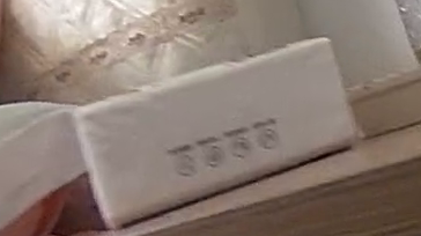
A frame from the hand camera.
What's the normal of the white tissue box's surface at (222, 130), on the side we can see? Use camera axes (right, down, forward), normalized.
[0.13, -0.13, -0.98]
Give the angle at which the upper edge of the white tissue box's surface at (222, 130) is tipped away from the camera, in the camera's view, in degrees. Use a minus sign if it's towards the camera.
7
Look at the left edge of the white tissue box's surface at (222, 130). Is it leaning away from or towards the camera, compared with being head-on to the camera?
towards the camera
